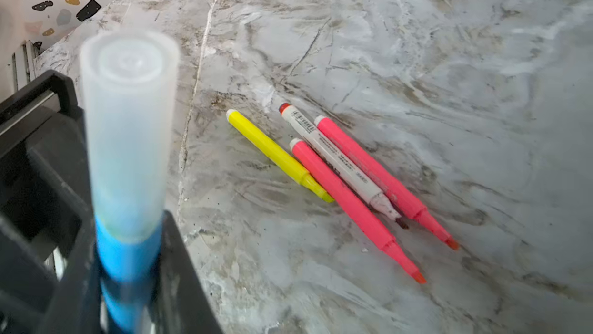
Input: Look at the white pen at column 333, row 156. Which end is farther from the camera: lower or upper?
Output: upper
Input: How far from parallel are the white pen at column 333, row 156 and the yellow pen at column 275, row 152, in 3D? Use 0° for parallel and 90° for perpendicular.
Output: 10 deg
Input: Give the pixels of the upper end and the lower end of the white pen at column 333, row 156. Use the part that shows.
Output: column 282, row 104 and column 397, row 220
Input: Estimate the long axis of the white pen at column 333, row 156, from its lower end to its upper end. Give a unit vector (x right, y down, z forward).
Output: (-0.61, -0.72, 0.34)
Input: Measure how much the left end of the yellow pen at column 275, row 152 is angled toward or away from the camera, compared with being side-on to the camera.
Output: away by 21 deg
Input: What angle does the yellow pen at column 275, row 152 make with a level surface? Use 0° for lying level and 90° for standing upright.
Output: 1 deg
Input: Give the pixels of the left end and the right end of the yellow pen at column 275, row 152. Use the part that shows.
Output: column 227, row 111 and column 332, row 202
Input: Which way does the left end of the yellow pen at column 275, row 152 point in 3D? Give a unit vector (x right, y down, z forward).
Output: (-0.74, -0.61, 0.29)
